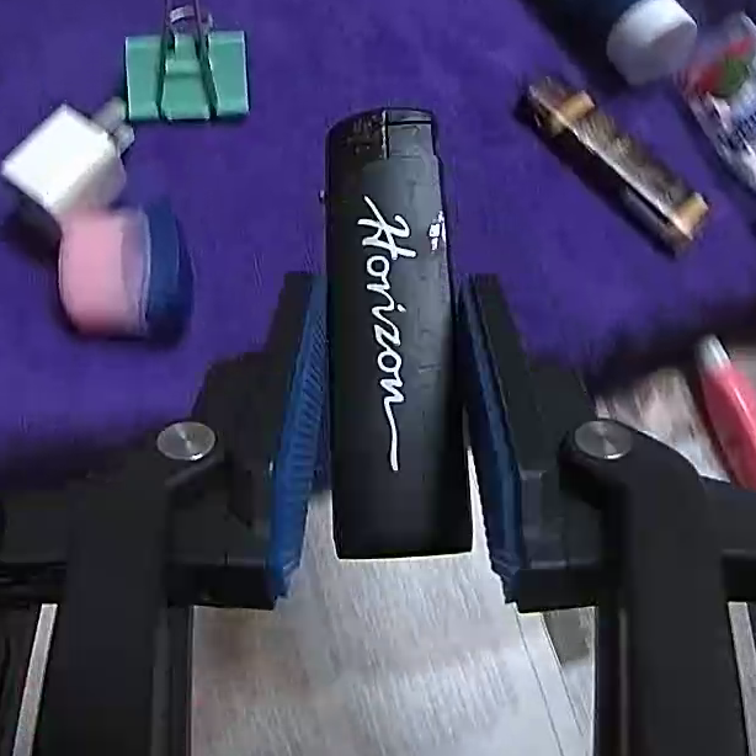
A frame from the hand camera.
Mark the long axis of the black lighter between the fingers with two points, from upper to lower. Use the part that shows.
x=378, y=108 and x=403, y=558
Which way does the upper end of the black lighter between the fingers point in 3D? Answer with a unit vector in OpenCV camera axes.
(-0.05, -0.98, 0.18)
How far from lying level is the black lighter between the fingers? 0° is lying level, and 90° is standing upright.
9 degrees
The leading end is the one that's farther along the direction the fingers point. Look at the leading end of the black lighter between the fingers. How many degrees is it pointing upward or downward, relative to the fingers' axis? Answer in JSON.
{"direction": "up", "degrees": 44}
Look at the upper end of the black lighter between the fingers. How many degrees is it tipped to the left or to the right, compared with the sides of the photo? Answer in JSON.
{"direction": "left", "degrees": 3}
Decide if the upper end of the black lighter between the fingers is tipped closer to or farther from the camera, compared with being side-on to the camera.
farther
